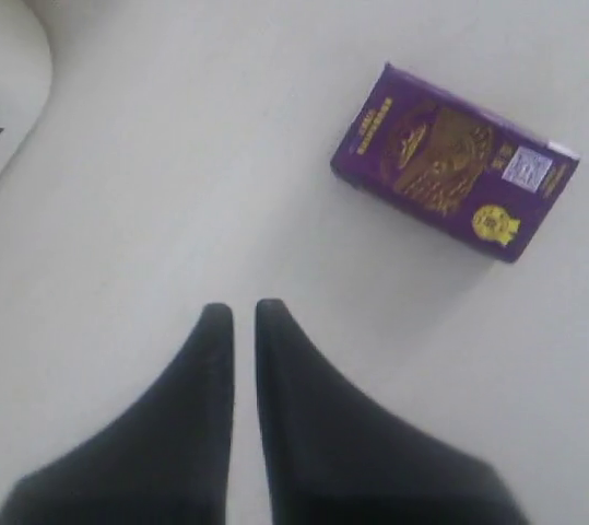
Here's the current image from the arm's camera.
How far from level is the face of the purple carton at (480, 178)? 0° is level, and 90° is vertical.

6 degrees

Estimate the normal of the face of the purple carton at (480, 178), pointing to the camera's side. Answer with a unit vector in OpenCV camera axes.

(-0.10, 0.10, -0.99)

